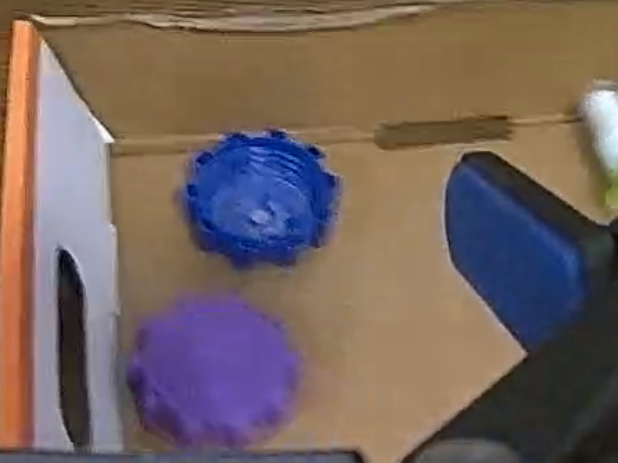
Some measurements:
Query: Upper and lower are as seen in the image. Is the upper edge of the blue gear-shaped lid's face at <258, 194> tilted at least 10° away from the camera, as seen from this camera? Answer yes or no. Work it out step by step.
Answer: Normal (right, down, forward): (0.15, -0.51, -0.85)
Result: yes
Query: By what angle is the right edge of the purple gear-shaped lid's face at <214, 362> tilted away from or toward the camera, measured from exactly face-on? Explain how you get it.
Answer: Normal (right, down, forward): (0.09, -0.57, -0.81)
Result: away by 2°
